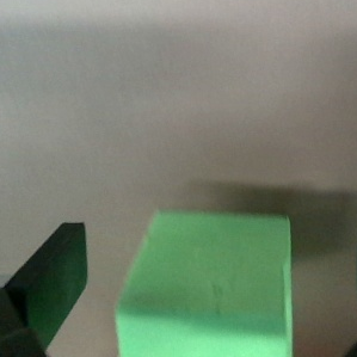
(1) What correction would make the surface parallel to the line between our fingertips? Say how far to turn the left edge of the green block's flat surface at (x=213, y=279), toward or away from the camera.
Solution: turn it 2° away from the camera
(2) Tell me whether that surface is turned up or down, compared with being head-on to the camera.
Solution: up
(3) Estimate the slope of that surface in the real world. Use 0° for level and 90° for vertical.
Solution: 89°
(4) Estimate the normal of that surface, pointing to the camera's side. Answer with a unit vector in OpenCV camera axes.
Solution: [-0.03, -0.90, -0.44]
